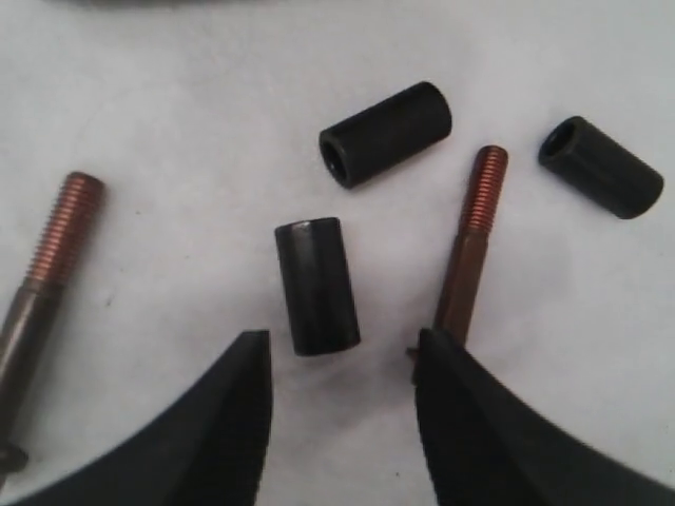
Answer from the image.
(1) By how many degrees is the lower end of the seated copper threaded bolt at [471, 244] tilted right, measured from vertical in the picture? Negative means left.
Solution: -14
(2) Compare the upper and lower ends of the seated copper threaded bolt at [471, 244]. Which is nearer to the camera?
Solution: the lower end
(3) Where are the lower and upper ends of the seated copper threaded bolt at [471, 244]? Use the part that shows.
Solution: [447, 340] and [495, 146]
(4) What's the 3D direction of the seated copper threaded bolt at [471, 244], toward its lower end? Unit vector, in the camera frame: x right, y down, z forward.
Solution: (-0.28, 0.95, -0.16)
